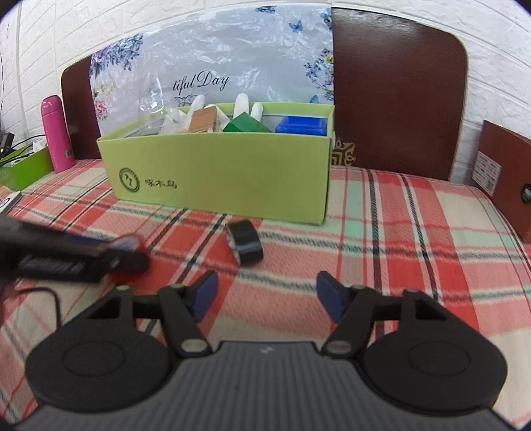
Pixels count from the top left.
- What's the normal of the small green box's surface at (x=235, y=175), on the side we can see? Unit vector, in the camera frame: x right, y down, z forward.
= x=-0.26, y=0.60, z=-0.76
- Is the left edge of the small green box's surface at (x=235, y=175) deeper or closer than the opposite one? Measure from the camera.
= Deeper
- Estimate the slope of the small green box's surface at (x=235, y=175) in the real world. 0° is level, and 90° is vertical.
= 89°
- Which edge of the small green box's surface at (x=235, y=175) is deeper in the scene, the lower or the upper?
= The lower edge
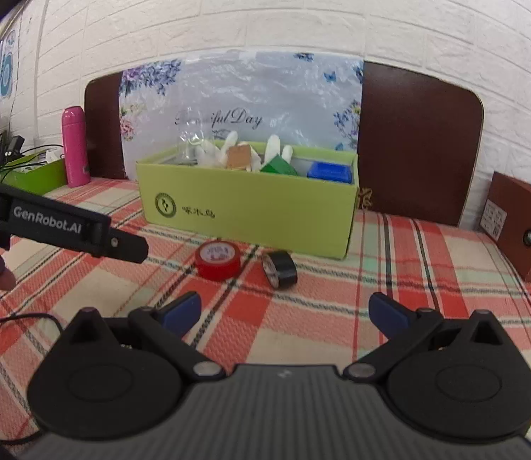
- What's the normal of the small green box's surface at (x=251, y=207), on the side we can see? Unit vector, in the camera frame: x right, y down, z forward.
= x=-0.31, y=0.50, z=-0.81
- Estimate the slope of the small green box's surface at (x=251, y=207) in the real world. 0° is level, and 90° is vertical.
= 89°
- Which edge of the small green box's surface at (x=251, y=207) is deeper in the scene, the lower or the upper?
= The lower edge
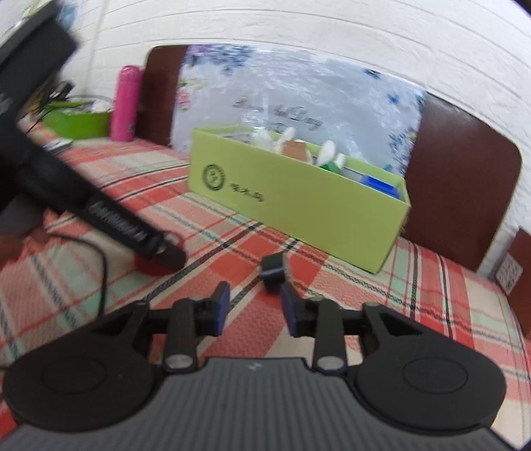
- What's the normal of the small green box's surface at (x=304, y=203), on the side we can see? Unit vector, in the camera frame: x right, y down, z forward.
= x=-0.47, y=0.36, z=-0.81
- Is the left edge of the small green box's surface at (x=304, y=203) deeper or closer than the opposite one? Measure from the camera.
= Deeper
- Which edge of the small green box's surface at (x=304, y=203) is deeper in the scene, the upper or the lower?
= The lower edge
